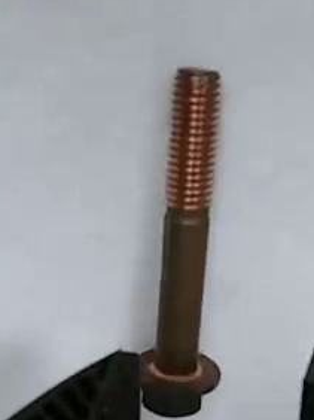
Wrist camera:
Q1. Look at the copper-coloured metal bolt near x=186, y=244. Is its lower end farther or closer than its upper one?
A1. Farther.

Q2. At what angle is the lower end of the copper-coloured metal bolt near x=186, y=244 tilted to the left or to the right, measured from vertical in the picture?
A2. 4 deg left.

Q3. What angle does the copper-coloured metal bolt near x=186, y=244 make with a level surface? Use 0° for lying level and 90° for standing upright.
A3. 4 deg.

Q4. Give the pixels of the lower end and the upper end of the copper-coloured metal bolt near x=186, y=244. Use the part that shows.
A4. x=174, y=415 and x=197, y=69

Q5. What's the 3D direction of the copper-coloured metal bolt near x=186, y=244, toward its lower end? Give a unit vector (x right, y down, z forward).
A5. x=-0.05, y=0.97, z=0.24

